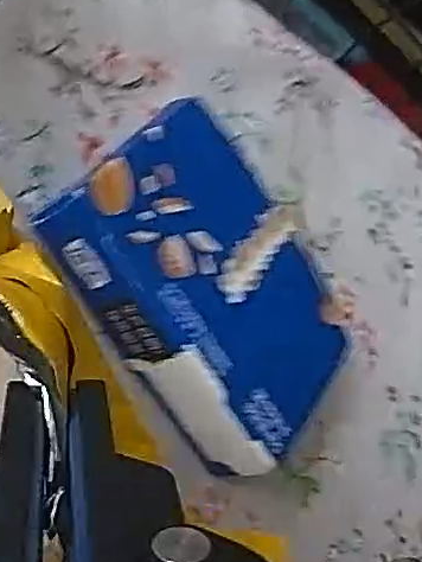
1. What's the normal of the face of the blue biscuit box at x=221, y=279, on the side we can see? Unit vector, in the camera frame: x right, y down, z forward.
(0.66, -0.25, -0.70)
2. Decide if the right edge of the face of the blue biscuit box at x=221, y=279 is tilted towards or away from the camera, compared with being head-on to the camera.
away
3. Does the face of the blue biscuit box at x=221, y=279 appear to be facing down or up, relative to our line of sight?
up
